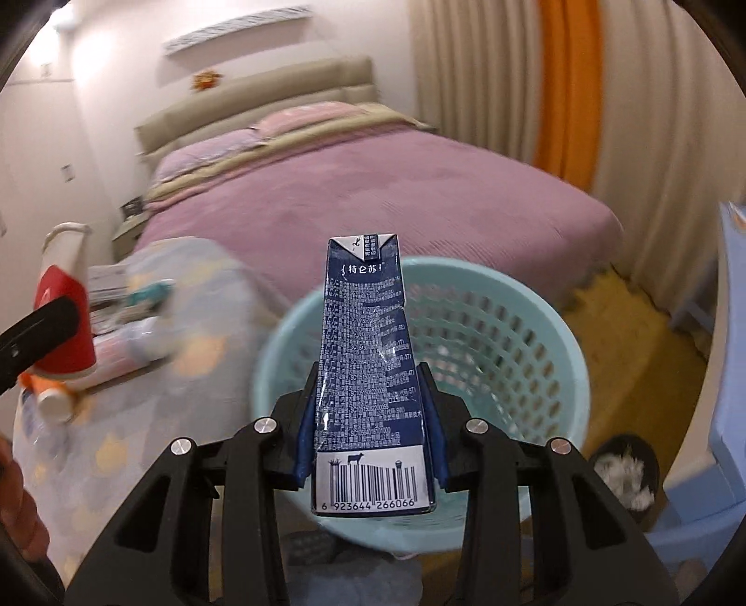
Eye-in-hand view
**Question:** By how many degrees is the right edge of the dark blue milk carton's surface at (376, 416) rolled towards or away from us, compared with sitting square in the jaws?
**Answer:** 3 degrees towards

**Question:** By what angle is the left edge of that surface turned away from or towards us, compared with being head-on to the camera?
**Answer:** 3 degrees away

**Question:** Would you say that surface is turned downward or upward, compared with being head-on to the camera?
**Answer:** up

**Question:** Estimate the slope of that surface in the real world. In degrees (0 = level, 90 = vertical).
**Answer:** 3 degrees

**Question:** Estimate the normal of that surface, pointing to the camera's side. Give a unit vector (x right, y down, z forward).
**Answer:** [-0.06, -0.72, -0.69]

